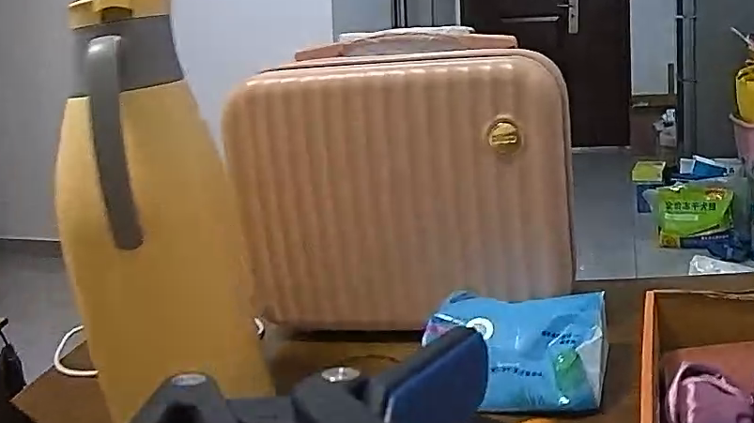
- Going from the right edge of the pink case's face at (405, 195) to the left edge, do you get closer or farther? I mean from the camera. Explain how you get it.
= Normal (right, down, forward): [-0.28, 0.28, -0.92]
Result: Farther.
